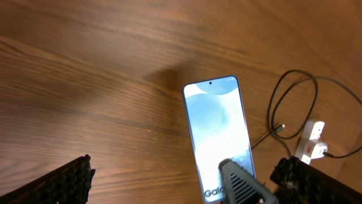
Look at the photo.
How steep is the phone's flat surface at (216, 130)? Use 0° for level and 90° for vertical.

24°

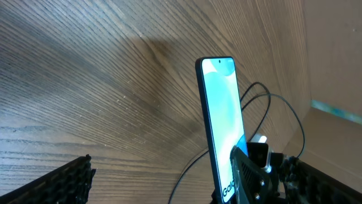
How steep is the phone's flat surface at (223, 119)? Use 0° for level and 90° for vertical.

25°

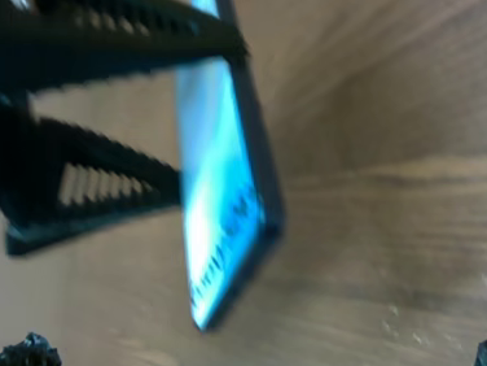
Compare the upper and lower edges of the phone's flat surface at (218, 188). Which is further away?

the upper edge

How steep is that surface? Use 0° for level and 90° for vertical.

15°

